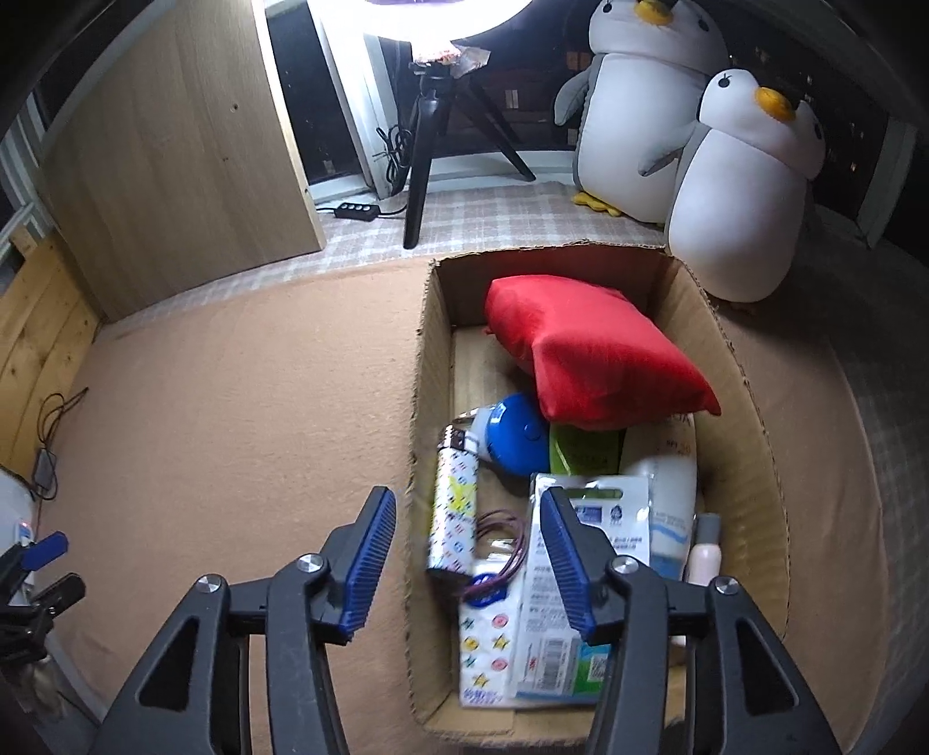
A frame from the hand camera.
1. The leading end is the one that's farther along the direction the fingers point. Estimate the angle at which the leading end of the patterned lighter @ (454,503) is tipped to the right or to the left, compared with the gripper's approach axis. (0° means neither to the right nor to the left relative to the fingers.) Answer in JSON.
{"direction": "right", "degrees": 2}
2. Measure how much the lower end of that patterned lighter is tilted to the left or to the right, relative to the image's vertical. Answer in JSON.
{"direction": "left", "degrees": 3}
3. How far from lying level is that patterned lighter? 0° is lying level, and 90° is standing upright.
9 degrees.
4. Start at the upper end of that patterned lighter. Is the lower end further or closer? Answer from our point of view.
Closer.
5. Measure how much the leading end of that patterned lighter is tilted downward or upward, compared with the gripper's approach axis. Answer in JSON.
{"direction": "up", "degrees": 36}
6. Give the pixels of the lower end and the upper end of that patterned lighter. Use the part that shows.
(451,580) and (458,425)
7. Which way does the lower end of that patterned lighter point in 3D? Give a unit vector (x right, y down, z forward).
(-0.03, 0.74, -0.68)
